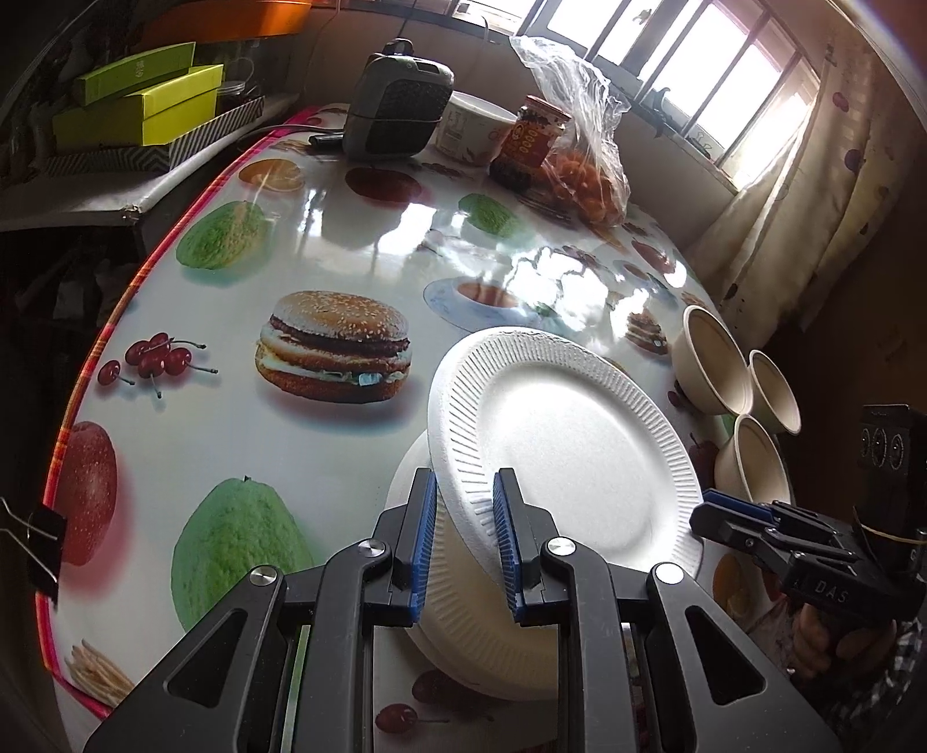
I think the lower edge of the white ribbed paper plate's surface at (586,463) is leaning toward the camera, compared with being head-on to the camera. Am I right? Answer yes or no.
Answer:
Yes
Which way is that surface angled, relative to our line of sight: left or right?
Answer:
Right
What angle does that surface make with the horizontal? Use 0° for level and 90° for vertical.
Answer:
3°
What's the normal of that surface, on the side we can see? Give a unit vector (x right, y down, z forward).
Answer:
x=0.38, y=-0.57, z=-0.73
